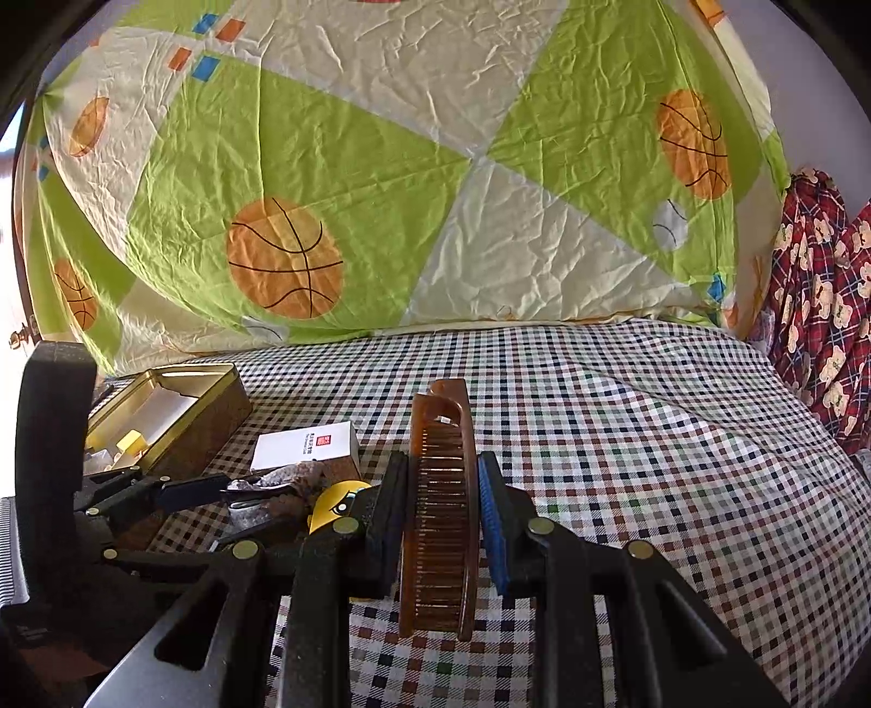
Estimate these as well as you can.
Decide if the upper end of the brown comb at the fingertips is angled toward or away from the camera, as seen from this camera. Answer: Away
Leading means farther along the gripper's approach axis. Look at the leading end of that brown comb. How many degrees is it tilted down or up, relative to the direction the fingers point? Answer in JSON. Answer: {"direction": "up", "degrees": 39}
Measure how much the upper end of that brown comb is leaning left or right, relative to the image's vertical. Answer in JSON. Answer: {"direction": "right", "degrees": 2}
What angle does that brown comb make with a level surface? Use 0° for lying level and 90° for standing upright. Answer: 22 degrees
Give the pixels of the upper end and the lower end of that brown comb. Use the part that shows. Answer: (445, 378) and (437, 640)
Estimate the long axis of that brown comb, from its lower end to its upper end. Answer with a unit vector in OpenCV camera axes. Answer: (0.04, -0.76, 0.64)
